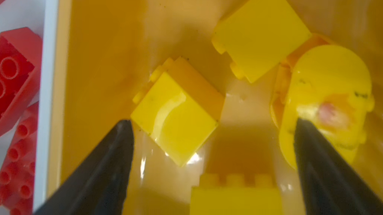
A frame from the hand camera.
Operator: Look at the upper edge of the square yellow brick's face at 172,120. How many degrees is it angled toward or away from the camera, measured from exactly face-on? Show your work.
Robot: Normal (right, down, forward): (-0.19, 0.41, -0.89)
Result: Toward by 27 degrees.
